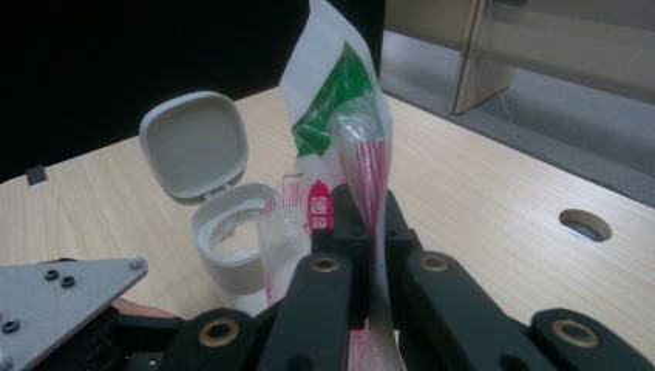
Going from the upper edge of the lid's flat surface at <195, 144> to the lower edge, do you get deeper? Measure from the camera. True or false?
True.
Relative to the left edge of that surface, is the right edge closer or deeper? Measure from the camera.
Deeper.
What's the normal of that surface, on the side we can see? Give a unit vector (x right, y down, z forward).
x=0.68, y=0.42, z=-0.60
